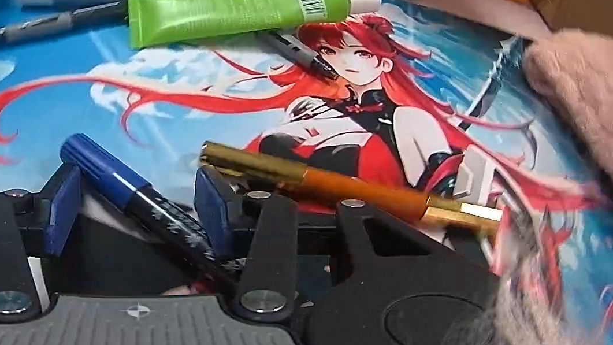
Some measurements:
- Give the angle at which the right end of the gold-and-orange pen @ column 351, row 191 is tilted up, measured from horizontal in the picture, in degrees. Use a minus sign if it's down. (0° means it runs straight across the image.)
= -14
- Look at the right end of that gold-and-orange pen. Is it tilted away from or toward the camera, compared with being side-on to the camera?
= away
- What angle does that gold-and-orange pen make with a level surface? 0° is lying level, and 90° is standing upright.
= 2°
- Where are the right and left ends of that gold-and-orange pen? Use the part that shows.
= column 498, row 224 and column 201, row 151
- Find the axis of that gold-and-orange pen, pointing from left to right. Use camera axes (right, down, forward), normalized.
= x=0.95, y=0.26, z=0.20
